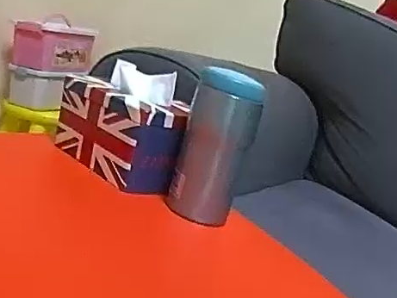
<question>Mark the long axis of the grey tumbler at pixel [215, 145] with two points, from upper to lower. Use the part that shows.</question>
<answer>[233, 70] and [195, 221]</answer>
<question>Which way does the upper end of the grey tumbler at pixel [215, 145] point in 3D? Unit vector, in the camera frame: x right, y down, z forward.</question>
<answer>x=0.26, y=-0.94, z=-0.22</answer>
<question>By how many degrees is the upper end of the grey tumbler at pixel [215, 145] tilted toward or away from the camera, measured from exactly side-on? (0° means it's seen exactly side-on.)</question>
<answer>toward by 12°</answer>
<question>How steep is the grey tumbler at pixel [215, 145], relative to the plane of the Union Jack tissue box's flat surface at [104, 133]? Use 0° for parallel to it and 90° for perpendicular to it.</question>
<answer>1°</answer>
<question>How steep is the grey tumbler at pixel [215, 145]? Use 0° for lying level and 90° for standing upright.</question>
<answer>88°</answer>
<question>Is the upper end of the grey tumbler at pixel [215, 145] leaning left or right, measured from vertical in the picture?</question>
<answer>right</answer>
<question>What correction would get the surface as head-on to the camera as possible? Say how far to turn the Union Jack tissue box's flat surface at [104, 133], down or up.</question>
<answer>turn it down by 2°</answer>
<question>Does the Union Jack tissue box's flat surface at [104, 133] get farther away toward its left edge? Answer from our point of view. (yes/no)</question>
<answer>yes</answer>
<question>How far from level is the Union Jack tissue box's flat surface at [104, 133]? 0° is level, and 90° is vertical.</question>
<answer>89°</answer>
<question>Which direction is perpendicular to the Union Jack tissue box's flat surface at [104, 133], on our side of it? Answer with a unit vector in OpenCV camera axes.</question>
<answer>x=-0.72, y=-0.05, z=-0.69</answer>
